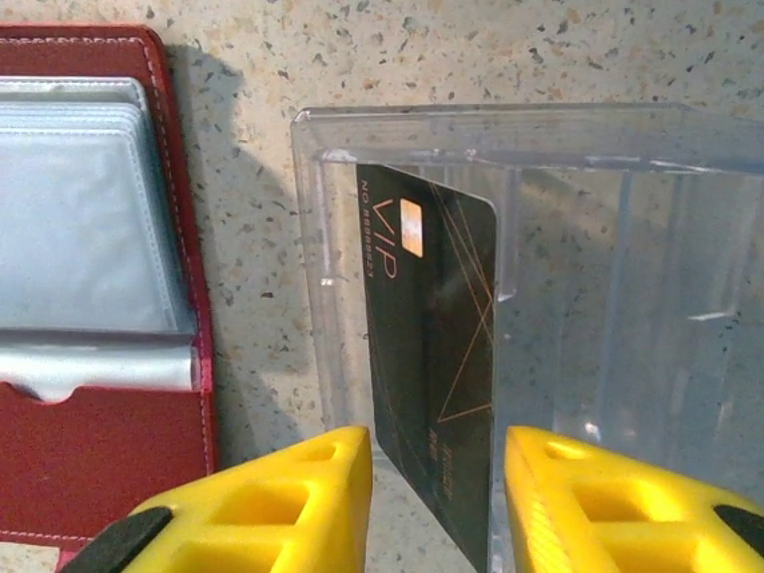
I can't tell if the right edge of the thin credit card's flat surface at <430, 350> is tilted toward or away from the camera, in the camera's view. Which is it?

toward

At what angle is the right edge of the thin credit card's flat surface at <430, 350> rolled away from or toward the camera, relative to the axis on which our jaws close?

55 degrees toward

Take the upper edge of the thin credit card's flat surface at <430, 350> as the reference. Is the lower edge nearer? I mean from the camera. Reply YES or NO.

NO

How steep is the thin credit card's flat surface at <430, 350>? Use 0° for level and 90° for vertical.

51 degrees

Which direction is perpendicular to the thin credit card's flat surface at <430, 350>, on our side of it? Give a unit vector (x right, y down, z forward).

x=-0.87, y=0.24, z=-0.44

